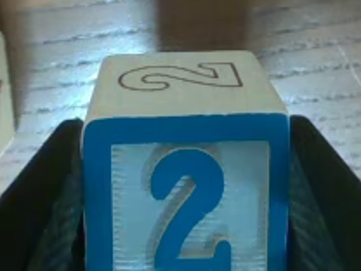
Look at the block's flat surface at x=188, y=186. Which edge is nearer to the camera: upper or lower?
upper
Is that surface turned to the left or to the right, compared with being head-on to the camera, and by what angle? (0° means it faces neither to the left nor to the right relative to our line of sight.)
4 degrees right
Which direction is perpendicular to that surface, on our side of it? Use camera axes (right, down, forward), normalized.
x=0.06, y=0.33, z=-0.94
